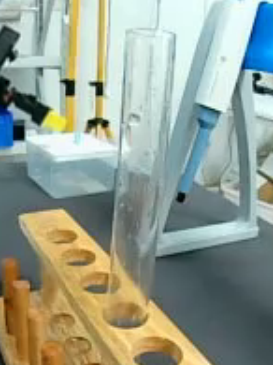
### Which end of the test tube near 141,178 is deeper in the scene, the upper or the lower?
lower

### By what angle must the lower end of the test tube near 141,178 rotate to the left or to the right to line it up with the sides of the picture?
turn it 4 degrees right

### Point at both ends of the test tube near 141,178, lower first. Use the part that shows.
127,327 and 149,29

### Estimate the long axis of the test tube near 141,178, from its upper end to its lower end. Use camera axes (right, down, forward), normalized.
x=-0.07, y=0.94, z=0.35

